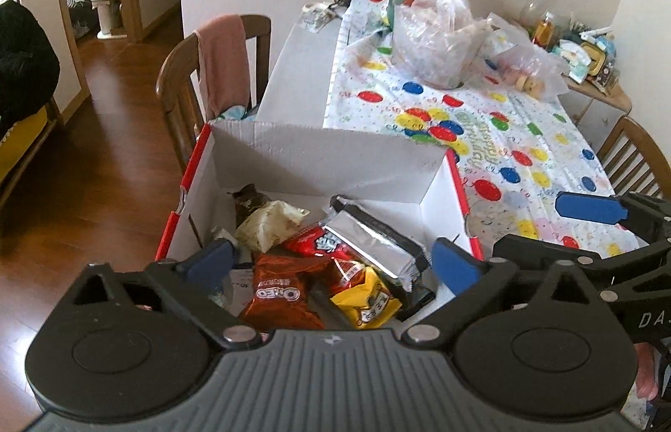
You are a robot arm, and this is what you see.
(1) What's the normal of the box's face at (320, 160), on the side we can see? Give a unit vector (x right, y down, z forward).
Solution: x=0.02, y=0.78, z=-0.62
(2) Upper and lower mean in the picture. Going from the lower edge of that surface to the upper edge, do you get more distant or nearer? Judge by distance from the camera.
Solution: Nearer
